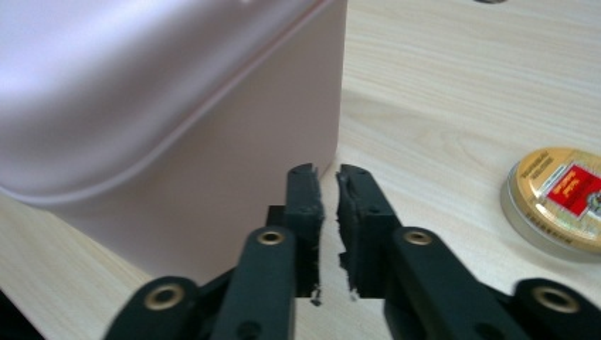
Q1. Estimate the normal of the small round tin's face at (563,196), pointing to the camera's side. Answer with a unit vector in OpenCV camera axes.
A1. (-0.08, -0.60, -0.80)

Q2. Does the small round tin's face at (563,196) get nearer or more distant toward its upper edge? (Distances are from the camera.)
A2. More distant.

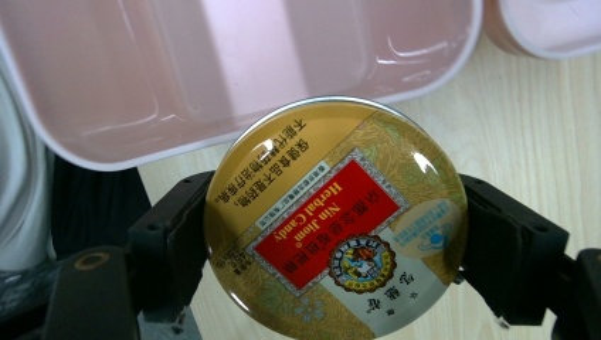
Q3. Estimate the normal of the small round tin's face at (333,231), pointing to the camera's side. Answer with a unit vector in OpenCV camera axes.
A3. (-0.04, 0.23, -0.97)

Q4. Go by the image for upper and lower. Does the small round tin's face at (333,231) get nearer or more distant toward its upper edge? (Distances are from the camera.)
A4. Nearer.

